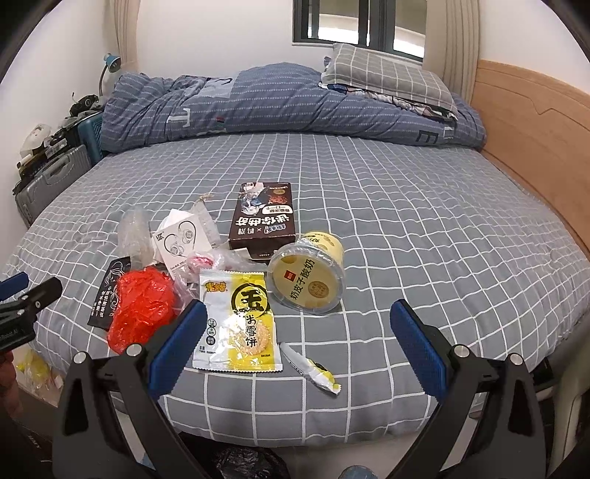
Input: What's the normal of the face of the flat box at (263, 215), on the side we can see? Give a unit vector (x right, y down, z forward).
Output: [-0.02, -0.73, -0.69]
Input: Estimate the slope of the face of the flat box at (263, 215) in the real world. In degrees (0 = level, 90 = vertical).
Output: 3 degrees
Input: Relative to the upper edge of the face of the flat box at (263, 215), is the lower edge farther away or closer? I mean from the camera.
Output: Closer
